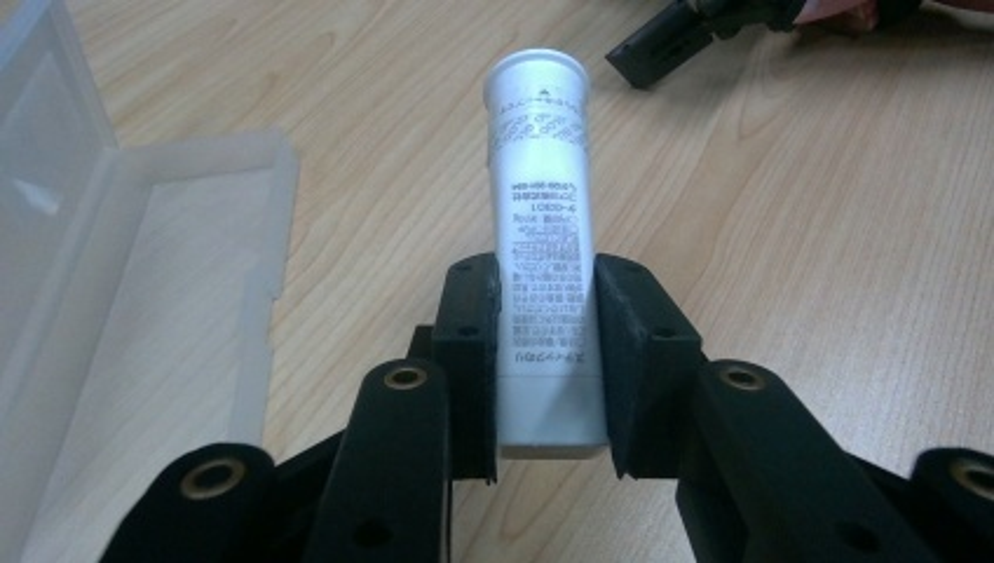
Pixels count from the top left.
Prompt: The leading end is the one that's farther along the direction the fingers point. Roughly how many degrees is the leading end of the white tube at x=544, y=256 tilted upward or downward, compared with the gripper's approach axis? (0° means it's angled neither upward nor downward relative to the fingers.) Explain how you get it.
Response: Ends: upper x=536, y=49; lower x=552, y=456
Axis, lower to upper (right, down, forward): x=-0.01, y=-0.94, z=0.34
Fingers: x=0.00, y=-0.30, z=0.95
Result: 53° upward

